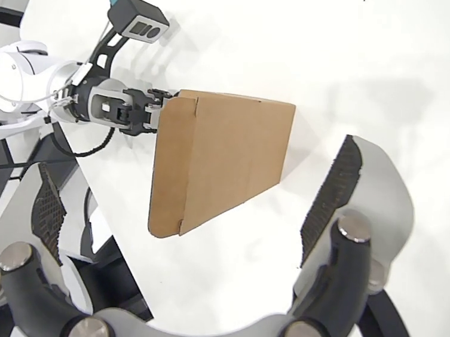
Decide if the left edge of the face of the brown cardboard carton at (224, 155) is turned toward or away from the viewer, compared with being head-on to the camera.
Toward.
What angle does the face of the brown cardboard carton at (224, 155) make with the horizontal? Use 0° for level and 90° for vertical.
89°.
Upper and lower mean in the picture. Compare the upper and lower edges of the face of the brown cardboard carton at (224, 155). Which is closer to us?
Upper.
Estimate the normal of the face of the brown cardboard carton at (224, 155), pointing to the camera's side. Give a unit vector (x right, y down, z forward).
x=0.84, y=0.25, z=-0.49
